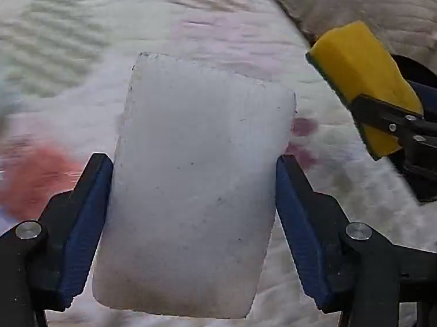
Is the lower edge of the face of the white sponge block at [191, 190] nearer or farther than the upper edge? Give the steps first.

Normal (right, down, forward): (0.19, 0.12, -0.97)
Result: farther

